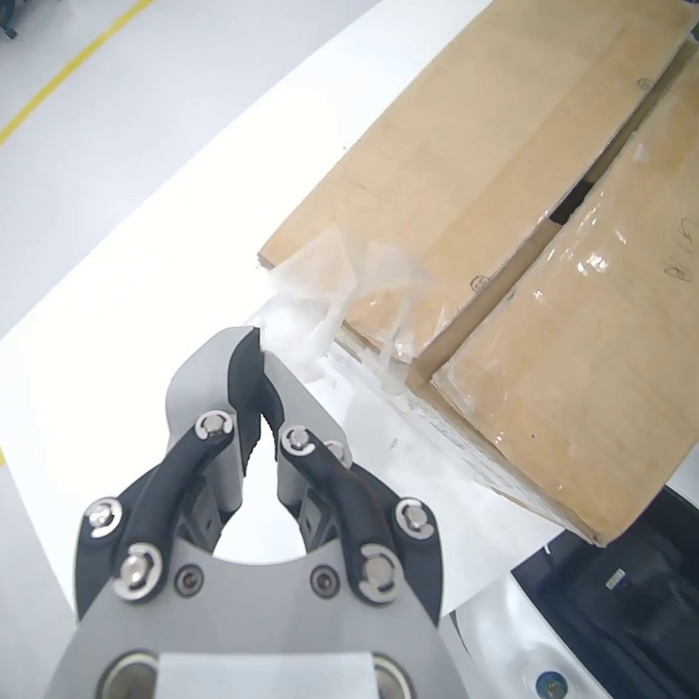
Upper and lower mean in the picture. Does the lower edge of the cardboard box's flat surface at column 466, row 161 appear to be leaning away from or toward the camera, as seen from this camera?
toward
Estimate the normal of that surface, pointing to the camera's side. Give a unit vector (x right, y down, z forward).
[-0.04, -0.23, -0.97]
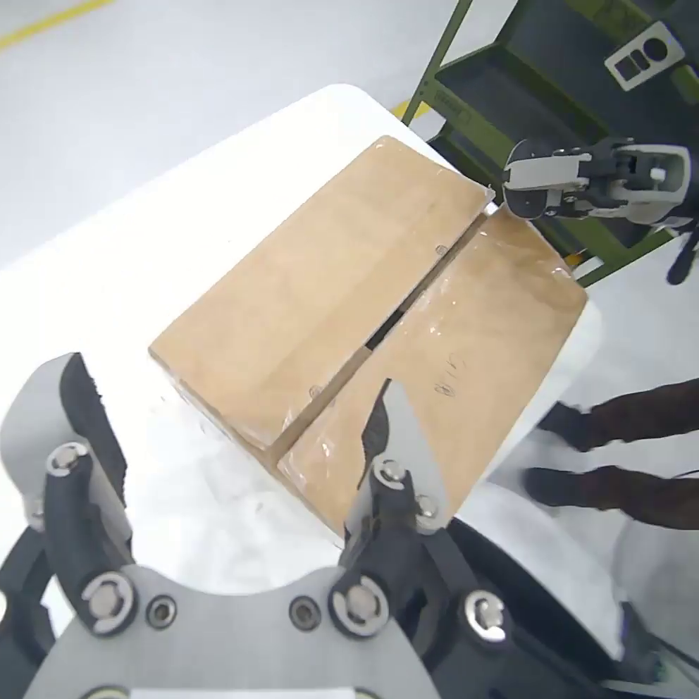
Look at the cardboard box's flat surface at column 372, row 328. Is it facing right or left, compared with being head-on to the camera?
right
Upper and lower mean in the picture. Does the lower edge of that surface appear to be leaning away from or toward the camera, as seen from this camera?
toward
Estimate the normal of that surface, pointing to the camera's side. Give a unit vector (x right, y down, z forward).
[0.32, -0.35, -0.88]
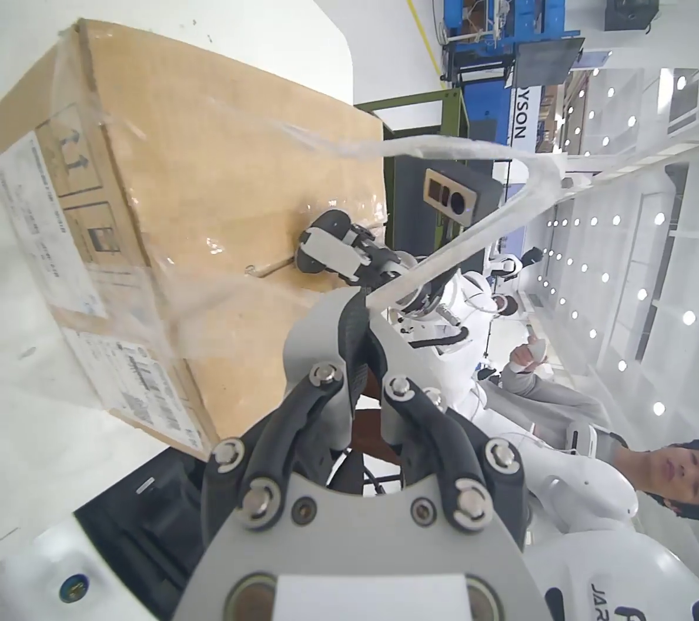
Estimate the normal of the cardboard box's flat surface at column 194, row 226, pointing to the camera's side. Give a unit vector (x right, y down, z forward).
[0.89, 0.12, -0.44]
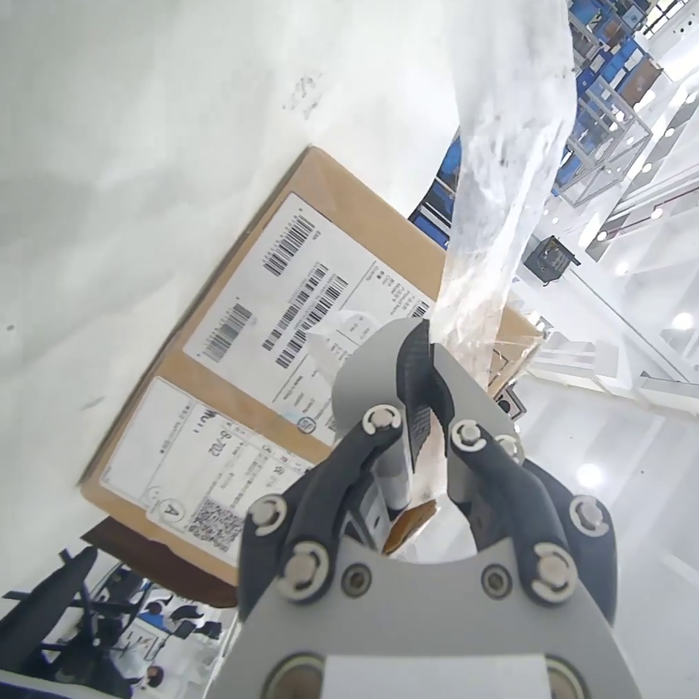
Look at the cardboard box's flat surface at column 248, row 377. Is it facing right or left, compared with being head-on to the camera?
left
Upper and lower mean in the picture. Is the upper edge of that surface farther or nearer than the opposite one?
nearer
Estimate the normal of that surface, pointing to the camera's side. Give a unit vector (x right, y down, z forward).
[-0.13, 0.15, -0.98]
